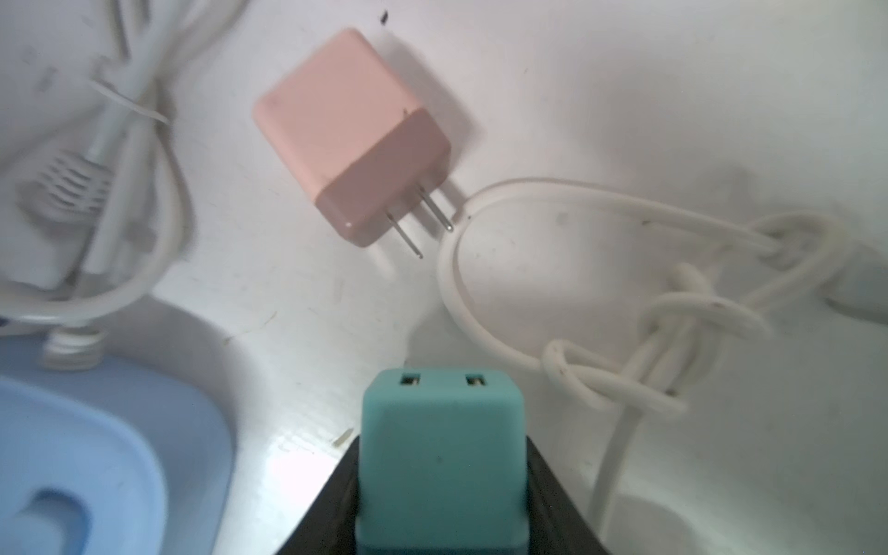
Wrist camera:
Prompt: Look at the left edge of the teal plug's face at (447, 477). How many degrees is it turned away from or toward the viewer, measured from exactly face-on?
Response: 3° toward the viewer

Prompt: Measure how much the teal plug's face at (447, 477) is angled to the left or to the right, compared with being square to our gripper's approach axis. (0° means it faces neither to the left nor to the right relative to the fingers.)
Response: 1° to the right

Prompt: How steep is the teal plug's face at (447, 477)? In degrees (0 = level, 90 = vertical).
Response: 5°

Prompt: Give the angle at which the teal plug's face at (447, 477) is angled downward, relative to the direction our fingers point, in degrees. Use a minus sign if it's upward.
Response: -33

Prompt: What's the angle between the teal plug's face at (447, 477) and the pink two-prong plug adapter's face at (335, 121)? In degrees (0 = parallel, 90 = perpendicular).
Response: 5°

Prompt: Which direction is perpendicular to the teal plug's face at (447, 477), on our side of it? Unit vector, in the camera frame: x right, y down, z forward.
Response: (0.03, -0.10, -0.99)

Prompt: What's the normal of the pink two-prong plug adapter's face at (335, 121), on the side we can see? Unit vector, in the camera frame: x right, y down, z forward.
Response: (-0.04, -0.05, -1.00)

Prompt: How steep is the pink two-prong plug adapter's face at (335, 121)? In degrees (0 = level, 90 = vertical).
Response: 5°

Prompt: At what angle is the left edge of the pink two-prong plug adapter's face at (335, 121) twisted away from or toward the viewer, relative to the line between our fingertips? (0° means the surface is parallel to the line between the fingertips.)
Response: 3° away from the viewer

